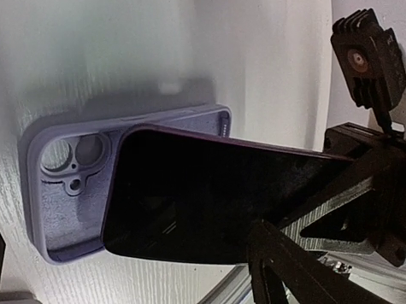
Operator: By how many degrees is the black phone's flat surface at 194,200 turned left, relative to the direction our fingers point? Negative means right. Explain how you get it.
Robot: Normal (right, down, forward): [0.25, 0.37, -0.90]
Fingers: [-0.22, -0.59, 0.77]
Result: 0
